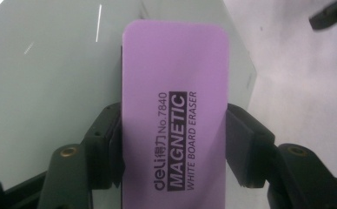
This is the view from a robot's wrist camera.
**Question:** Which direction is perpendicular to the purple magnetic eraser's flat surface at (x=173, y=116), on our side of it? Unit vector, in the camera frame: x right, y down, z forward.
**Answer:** x=0.16, y=-0.03, z=-0.99

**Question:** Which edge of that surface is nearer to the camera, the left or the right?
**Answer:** the left edge

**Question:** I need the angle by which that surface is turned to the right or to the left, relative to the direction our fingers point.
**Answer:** 5° to the right

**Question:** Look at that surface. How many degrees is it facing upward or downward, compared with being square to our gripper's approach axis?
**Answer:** 19° upward

